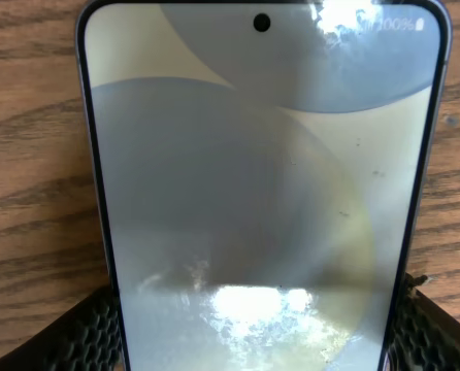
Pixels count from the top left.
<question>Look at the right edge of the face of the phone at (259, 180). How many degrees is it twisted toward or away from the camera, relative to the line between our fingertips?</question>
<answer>1 degree toward</answer>
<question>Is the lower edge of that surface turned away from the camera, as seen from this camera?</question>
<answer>Yes</answer>
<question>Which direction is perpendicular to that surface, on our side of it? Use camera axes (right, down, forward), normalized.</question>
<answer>(-0.05, 0.33, -0.94)</answer>
